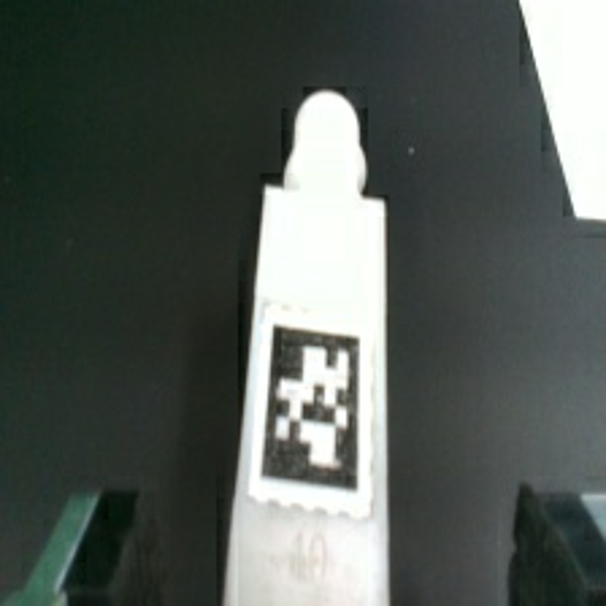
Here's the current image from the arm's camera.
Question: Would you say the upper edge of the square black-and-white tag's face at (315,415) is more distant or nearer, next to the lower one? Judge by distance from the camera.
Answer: more distant

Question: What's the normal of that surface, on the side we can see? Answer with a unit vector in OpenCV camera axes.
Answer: x=0.00, y=-0.52, z=-0.85

